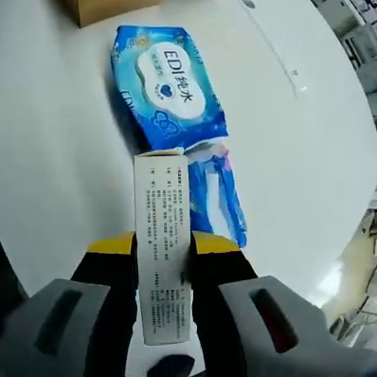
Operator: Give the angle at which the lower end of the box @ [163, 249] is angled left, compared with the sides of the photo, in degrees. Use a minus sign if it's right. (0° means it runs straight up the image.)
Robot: -1
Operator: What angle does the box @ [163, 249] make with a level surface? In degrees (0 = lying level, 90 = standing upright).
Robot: 5 degrees
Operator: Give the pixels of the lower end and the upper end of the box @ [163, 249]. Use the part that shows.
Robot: [165, 345] and [162, 149]
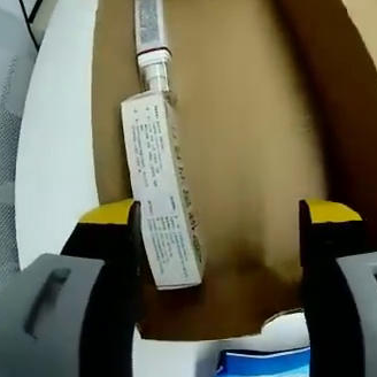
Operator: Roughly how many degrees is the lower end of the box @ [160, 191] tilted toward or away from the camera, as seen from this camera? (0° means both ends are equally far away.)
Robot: 1 degree toward
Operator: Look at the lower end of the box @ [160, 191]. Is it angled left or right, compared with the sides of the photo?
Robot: Right
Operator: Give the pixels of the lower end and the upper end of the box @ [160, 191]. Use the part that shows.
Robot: [183, 288] and [145, 92]
